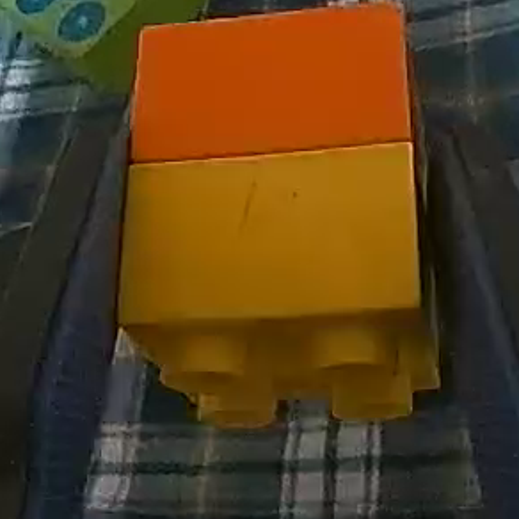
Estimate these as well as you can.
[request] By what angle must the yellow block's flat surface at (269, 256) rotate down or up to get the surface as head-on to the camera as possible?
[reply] turn it down by 19 deg
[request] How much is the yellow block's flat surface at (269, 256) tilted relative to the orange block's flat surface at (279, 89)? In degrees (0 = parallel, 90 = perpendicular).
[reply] 1 deg
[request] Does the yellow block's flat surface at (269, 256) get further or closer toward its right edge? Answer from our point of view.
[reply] closer
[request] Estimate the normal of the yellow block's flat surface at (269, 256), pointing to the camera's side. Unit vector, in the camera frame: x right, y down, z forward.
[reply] (-0.18, -0.32, -0.93)
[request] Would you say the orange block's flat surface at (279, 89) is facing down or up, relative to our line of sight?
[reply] up
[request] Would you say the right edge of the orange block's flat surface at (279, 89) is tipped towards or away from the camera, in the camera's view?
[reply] towards the camera
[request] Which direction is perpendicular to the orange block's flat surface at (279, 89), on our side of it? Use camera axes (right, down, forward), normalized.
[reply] (-0.18, -0.34, -0.92)
